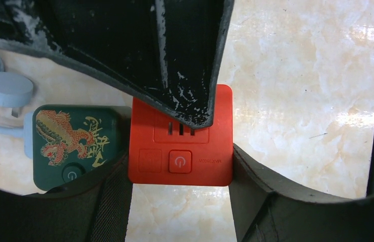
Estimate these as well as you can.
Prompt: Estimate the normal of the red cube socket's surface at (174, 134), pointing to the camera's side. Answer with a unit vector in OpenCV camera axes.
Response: (0.01, -0.17, -0.99)

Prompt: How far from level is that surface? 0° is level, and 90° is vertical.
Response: 13°

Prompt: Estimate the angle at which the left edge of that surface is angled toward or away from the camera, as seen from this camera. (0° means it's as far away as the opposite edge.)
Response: 3° away

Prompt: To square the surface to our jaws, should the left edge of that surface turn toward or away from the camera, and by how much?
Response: turn it 1° toward the camera

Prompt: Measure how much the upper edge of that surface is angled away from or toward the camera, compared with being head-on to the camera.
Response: 6° away

